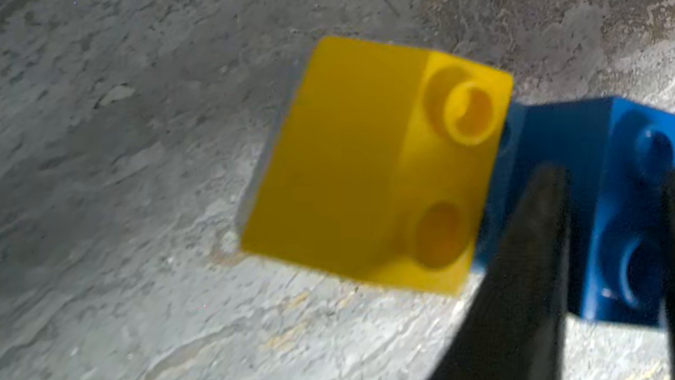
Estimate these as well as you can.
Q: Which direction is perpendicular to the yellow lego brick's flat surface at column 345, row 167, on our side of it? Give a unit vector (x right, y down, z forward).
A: [-0.62, -0.01, -0.79]
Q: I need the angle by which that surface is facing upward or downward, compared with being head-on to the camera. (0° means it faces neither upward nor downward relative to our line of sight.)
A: upward by 2 degrees
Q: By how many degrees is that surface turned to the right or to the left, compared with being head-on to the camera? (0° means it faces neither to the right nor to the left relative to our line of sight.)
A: to the left by 38 degrees
